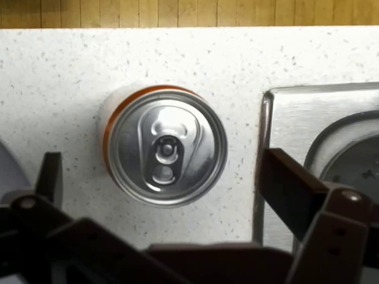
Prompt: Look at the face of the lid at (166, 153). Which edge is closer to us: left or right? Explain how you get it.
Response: Normal (right, down, forward): x=0.29, y=0.12, z=-0.95
Result: Left

